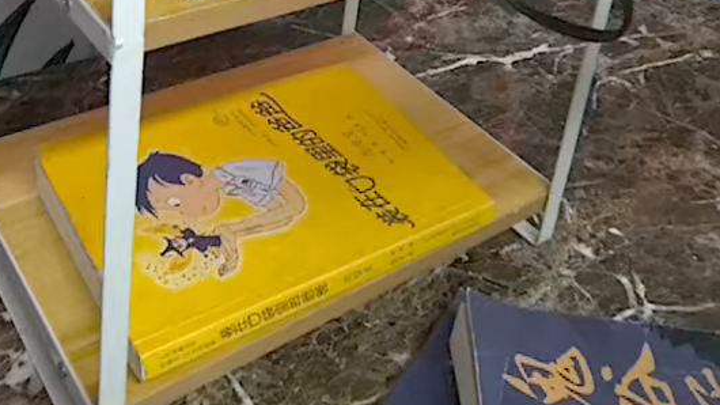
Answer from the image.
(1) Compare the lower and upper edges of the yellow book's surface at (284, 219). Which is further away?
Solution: upper
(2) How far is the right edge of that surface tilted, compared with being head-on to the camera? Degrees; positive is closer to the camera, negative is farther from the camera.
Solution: -8
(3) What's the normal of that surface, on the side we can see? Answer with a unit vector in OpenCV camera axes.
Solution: [0.14, -0.75, -0.65]
